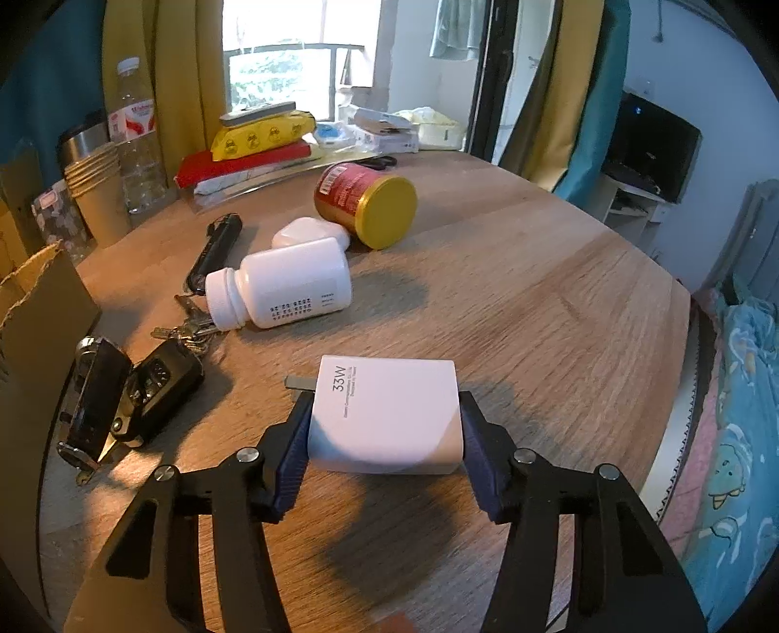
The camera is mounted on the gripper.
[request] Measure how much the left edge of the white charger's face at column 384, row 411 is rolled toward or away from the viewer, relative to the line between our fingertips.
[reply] toward by 1°
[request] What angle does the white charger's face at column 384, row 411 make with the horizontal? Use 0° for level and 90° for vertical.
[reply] 2°
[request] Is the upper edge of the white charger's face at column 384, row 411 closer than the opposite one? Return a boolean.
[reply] false
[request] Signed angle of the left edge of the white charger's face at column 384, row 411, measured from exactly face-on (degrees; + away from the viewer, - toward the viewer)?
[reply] -1
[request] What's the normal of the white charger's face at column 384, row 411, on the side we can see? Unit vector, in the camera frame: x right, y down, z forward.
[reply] (0.02, -0.68, -0.74)
